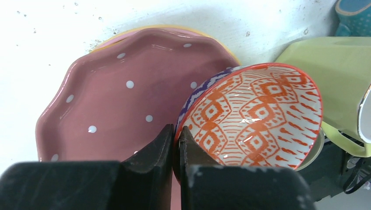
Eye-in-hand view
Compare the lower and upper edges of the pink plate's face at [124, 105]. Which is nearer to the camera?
the upper edge

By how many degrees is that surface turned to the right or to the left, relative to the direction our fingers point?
26° to the right

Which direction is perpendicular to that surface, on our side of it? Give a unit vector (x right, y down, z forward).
x=0.38, y=0.32, z=-0.87

